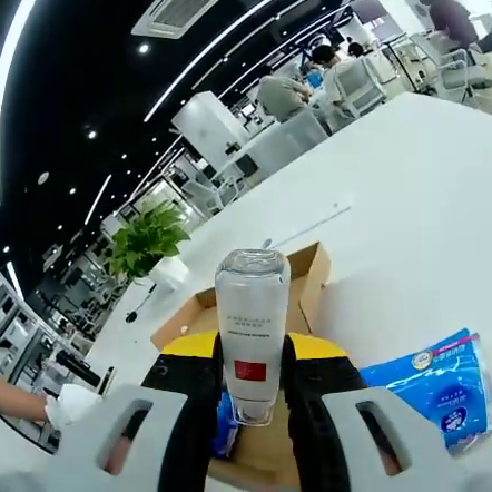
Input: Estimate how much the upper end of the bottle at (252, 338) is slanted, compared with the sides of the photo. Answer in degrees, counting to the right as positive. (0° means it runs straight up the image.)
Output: 0
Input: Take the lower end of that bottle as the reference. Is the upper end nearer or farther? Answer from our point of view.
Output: Nearer
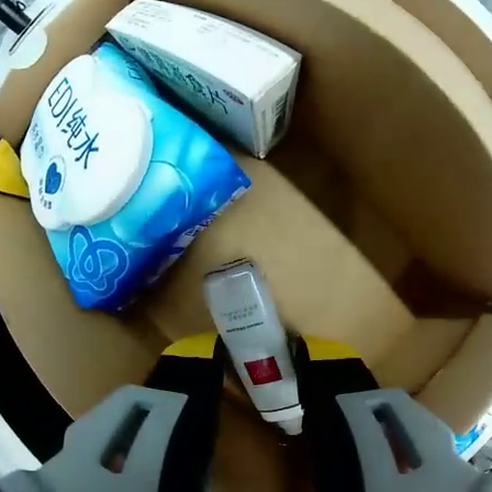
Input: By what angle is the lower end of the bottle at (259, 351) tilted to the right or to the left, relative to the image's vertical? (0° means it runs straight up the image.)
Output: To the right by 19 deg
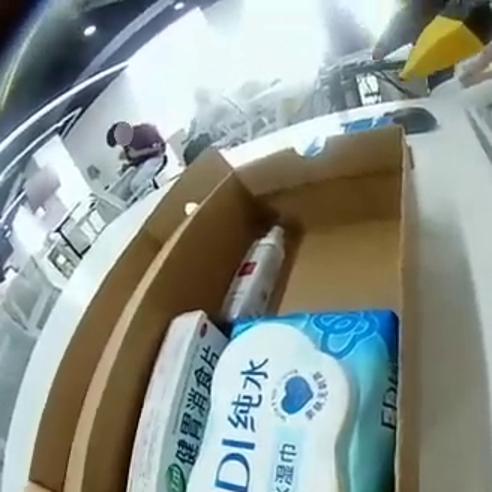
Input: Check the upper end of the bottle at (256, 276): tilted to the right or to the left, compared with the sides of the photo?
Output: To the right
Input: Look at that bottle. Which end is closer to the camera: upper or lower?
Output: The lower end
